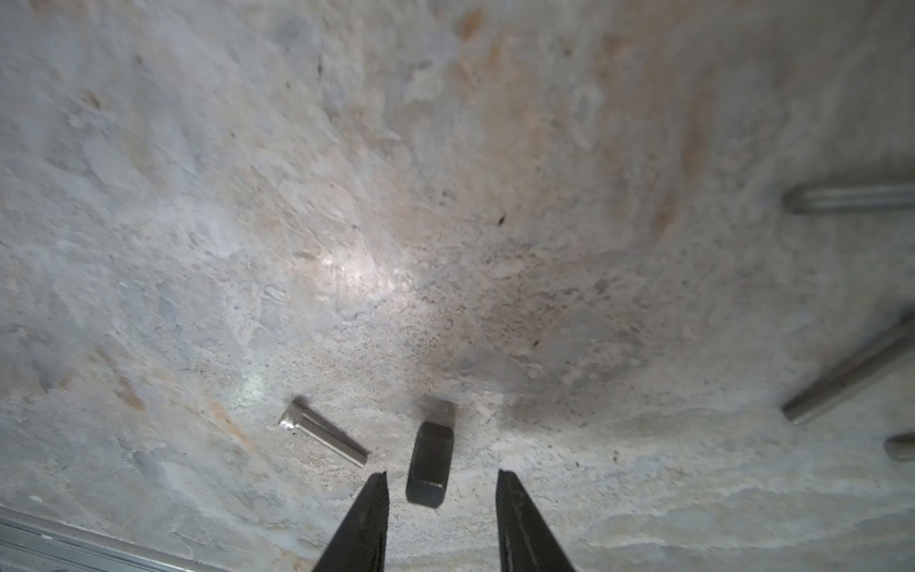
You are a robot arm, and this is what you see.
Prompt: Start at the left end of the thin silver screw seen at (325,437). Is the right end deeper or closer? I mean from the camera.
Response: Deeper

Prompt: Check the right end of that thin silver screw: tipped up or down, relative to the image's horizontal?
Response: Down

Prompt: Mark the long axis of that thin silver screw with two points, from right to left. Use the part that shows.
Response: (364,464) and (284,411)

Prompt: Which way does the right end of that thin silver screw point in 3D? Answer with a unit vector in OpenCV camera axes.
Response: x=0.73, y=0.63, z=0.25

